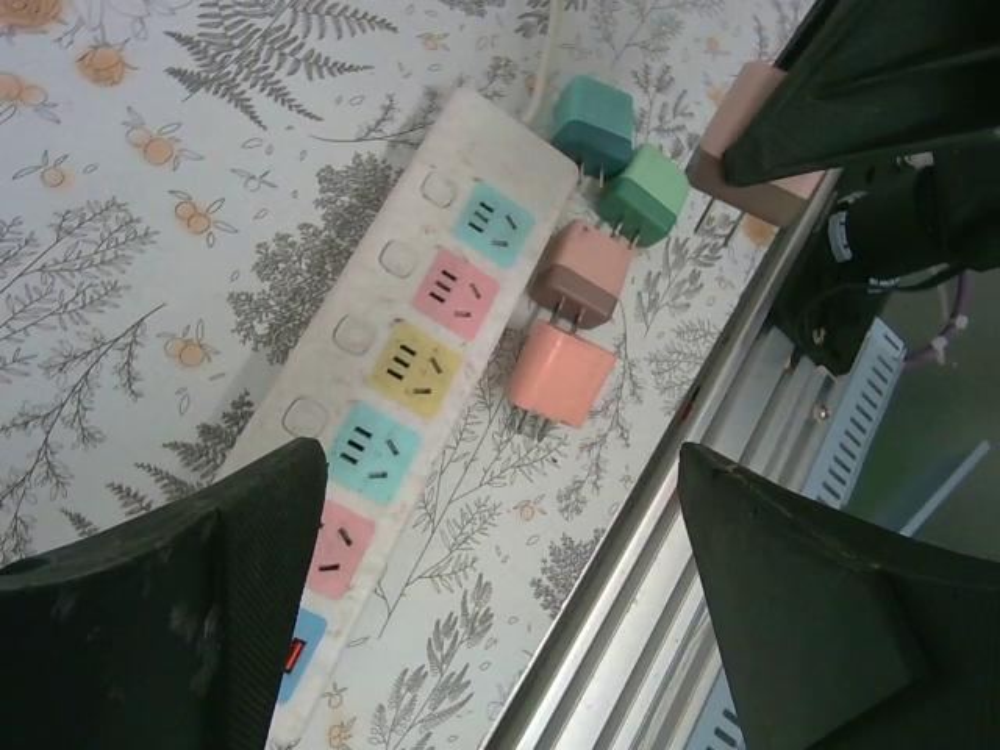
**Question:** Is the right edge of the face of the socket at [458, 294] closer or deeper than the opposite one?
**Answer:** deeper

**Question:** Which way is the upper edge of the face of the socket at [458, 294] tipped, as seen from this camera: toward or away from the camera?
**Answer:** away

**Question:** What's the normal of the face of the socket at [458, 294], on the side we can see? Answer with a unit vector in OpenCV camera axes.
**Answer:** (0.38, -0.15, -0.91)

